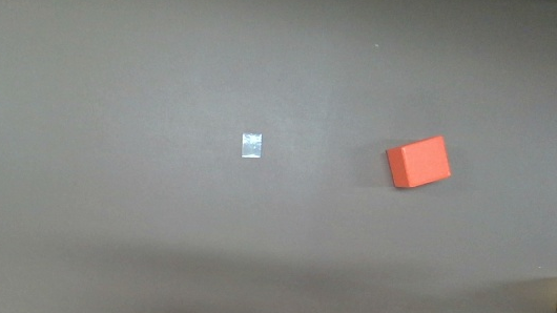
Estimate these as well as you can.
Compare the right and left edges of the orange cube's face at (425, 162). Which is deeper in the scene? The right edge
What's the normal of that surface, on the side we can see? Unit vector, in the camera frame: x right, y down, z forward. x=0.13, y=-0.06, z=-0.99
